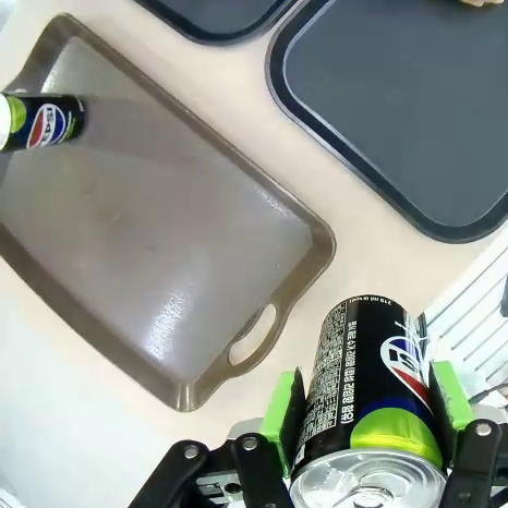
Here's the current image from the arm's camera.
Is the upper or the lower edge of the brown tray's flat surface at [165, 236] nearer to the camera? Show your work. Normal (right, down, forward): (-0.21, 0.32, -0.92)
Result: upper
